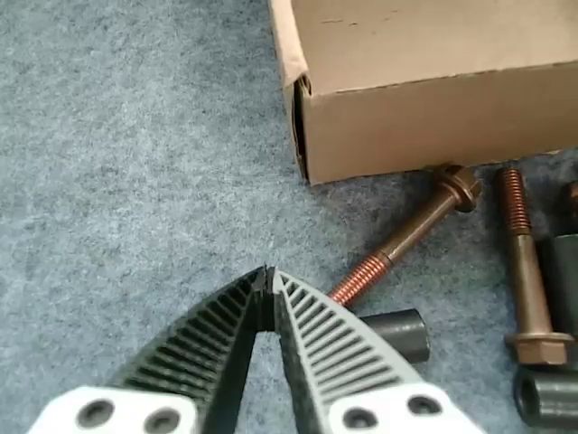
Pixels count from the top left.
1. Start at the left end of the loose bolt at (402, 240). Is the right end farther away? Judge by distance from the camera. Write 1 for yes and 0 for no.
1
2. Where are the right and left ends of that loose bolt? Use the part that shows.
(474, 173) and (335, 302)
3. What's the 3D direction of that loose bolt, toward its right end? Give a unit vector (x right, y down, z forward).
x=0.75, y=-0.65, z=0.12
